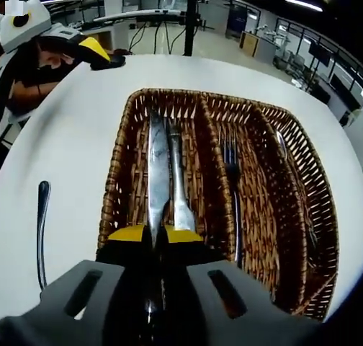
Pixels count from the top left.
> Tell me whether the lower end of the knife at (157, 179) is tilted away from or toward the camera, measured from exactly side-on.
Toward the camera.
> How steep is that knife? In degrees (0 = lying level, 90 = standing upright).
5°.
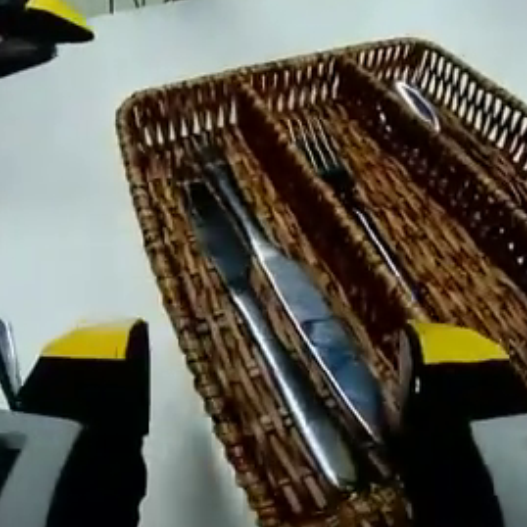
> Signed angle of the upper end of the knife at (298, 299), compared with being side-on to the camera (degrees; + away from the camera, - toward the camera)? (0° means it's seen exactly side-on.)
30
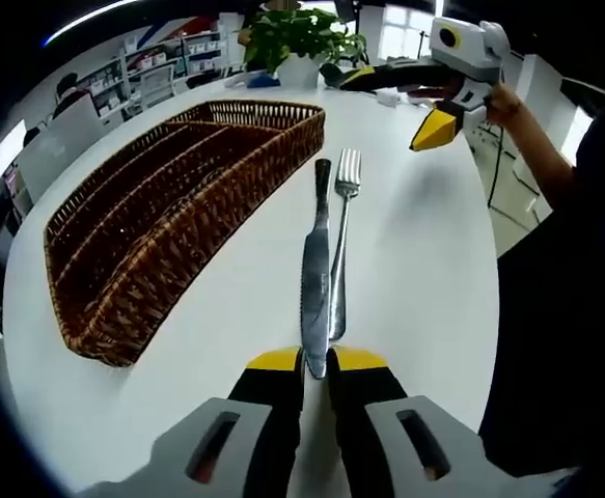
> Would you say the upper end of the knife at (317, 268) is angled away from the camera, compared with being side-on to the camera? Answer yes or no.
Yes.
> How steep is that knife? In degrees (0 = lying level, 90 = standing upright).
0°.
